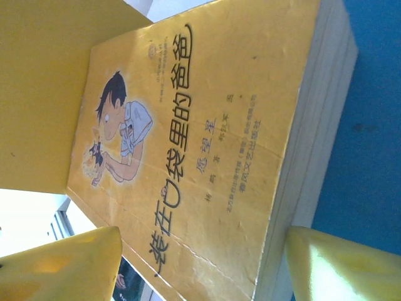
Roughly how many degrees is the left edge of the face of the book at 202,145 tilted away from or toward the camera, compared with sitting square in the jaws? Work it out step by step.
Normal (right, down, forward): [-0.72, -0.11, -0.69]
Line between the fingertips: [1.00, 0.01, 0.00]
Result: 46° away from the camera
